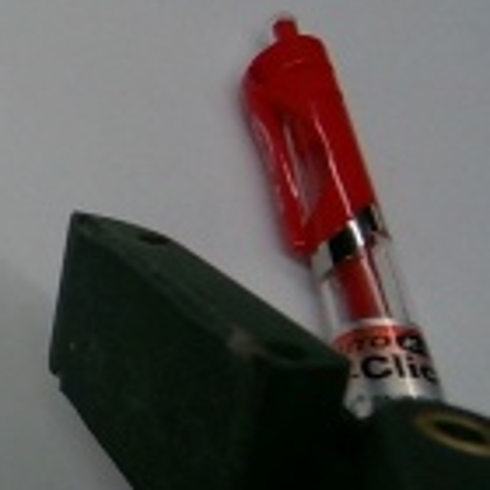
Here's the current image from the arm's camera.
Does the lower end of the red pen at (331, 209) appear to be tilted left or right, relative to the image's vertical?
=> Right.
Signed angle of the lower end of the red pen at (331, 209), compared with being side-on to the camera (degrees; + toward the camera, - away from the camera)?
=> 34
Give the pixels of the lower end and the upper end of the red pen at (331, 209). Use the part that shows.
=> (402, 412) and (266, 24)
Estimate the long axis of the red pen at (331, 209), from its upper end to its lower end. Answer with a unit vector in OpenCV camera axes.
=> [0.17, 0.84, -0.51]
